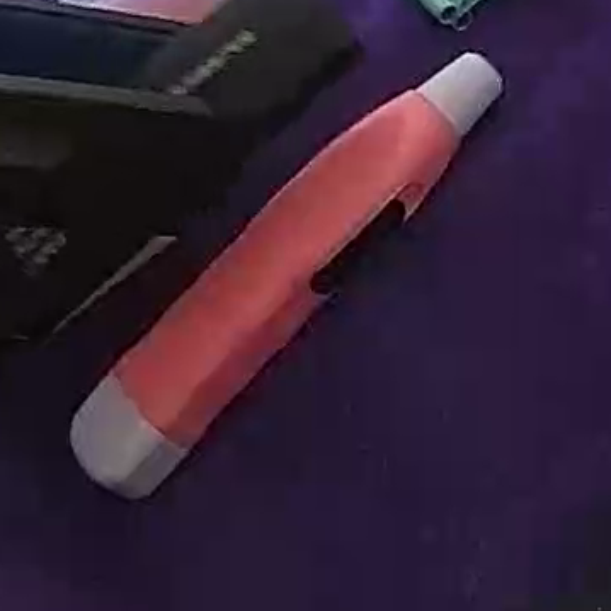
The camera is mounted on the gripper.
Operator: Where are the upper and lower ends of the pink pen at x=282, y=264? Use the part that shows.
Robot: x=487, y=58 and x=93, y=482
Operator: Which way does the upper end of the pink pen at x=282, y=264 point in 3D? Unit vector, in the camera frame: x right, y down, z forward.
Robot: [0.69, -0.72, -0.01]
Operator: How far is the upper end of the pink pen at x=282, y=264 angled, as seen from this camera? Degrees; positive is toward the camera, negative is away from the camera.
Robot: 0
